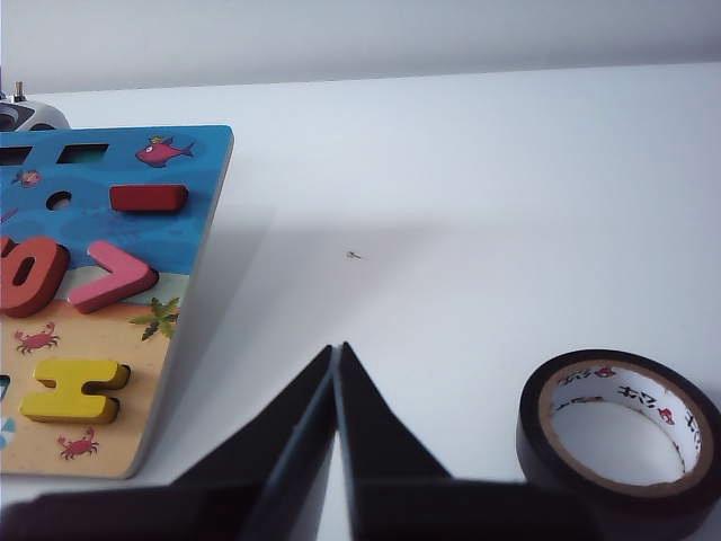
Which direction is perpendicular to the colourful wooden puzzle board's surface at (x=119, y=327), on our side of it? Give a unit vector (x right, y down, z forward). x=-0.06, y=-0.53, z=-0.84
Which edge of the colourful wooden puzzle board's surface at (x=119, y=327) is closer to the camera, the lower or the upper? Lower
